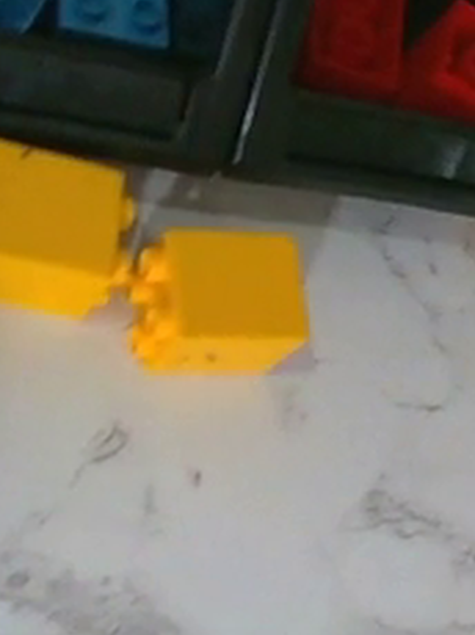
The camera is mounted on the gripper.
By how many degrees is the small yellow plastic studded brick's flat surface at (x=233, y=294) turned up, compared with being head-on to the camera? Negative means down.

22

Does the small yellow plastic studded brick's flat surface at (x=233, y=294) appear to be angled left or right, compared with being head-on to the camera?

right

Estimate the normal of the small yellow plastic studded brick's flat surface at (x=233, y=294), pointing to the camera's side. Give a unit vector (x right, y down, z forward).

[0.37, -0.33, -0.87]

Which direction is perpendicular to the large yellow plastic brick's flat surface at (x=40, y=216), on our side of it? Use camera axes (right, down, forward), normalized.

[0.37, -0.32, -0.87]

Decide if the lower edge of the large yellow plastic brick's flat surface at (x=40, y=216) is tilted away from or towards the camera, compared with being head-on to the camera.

towards the camera

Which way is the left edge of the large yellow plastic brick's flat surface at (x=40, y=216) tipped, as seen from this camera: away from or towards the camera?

towards the camera

